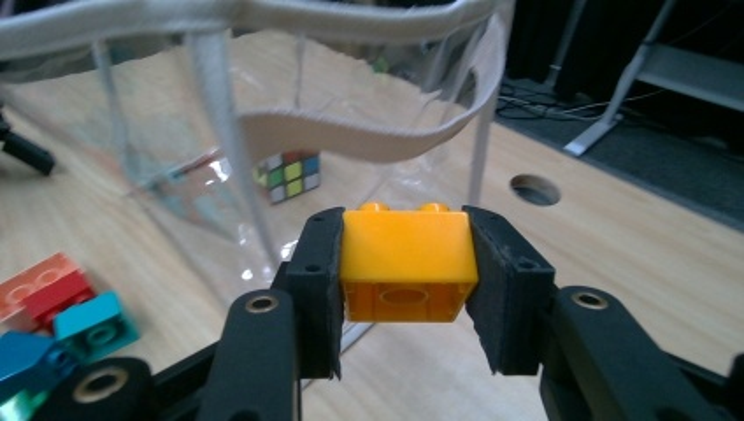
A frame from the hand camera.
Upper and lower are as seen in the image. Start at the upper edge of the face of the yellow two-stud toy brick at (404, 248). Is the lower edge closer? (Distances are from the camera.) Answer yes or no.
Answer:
Yes.
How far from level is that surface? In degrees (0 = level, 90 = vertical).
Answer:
11 degrees.
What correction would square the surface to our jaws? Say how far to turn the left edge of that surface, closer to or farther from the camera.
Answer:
Turn it closer to the camera by 2 degrees.
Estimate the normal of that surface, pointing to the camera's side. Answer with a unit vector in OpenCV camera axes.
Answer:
x=-0.02, y=-0.59, z=-0.81
